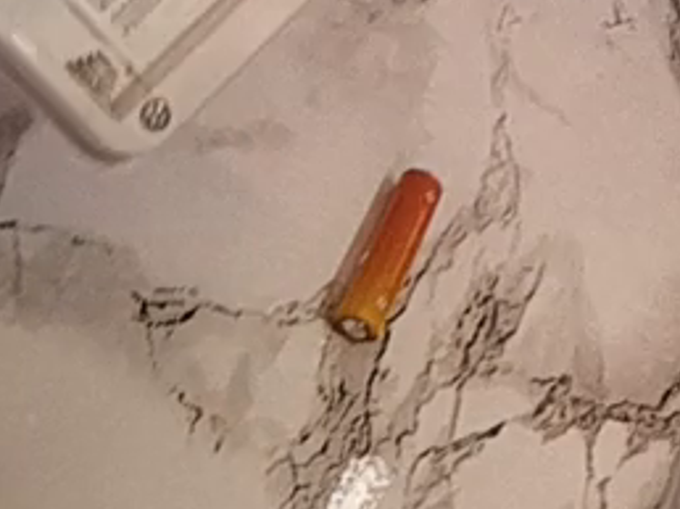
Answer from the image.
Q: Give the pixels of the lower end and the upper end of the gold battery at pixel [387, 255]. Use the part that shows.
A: [349, 338] and [424, 171]
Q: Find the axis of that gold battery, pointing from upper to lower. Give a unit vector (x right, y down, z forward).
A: (-0.38, 0.73, -0.57)
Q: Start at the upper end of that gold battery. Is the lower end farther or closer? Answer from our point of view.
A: closer
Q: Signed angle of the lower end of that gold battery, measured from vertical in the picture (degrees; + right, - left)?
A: -24
